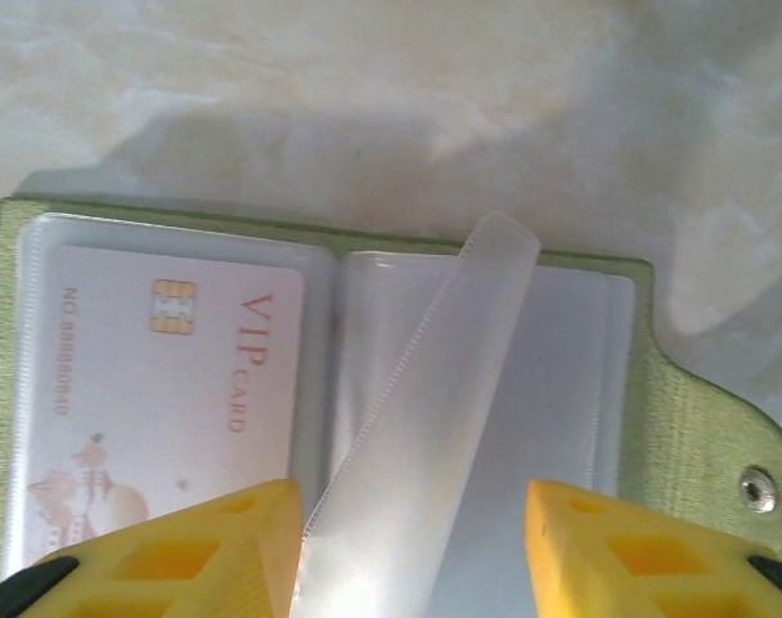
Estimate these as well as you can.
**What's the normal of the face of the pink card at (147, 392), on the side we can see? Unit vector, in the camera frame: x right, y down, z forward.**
[0.09, 0.03, -1.00]

